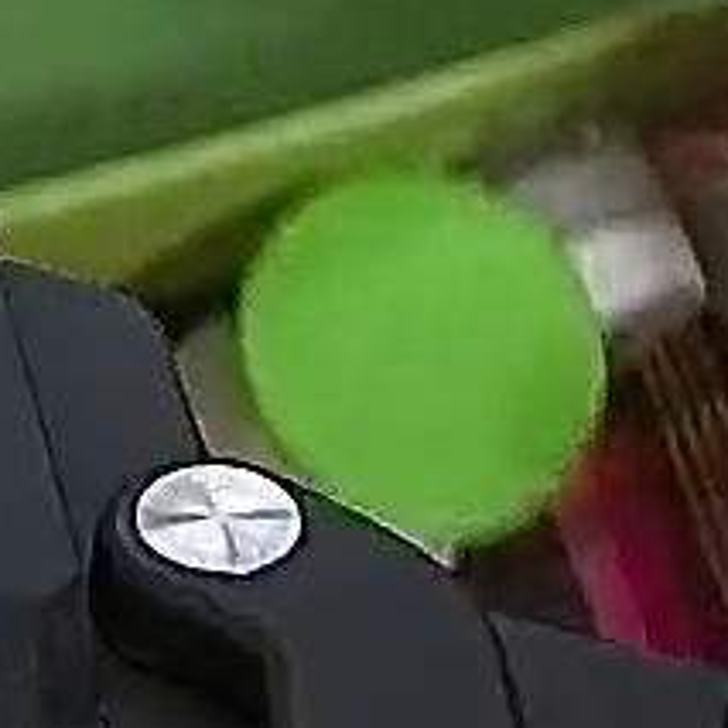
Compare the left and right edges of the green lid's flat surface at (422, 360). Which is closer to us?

Left.

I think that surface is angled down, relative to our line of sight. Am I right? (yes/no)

No.

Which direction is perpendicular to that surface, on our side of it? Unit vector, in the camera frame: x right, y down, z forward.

(0.38, -0.35, -0.86)

